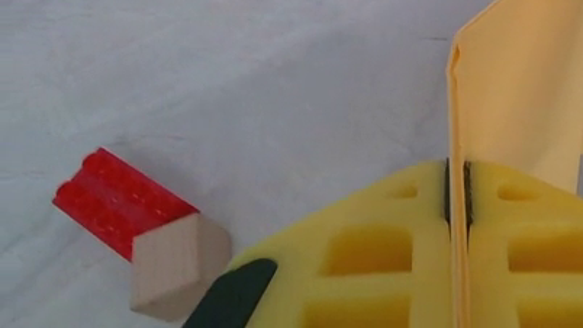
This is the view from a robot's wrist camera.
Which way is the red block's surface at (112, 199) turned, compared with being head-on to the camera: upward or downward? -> up
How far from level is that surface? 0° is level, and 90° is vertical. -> 3°
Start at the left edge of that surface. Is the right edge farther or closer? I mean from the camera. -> closer
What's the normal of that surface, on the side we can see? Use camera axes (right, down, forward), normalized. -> [-0.35, -0.39, -0.85]
